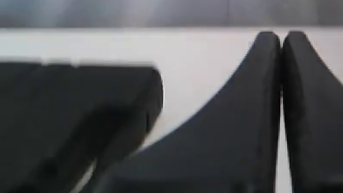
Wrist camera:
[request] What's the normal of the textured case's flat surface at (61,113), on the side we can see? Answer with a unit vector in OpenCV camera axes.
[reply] x=-0.10, y=-0.82, z=-0.56
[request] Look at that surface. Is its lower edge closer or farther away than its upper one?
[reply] Closer.
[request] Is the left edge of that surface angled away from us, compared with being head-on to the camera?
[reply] Yes.
